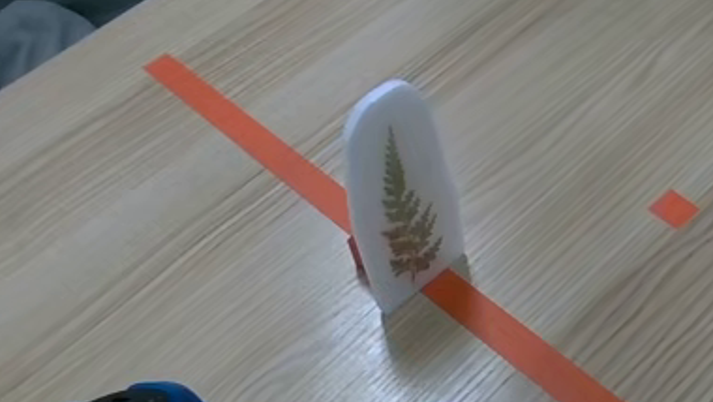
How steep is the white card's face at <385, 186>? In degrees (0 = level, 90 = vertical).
82 degrees
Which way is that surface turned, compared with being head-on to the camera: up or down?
down
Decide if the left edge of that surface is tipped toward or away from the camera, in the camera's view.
toward
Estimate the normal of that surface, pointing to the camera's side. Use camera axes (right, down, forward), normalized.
[0.54, 0.42, -0.73]
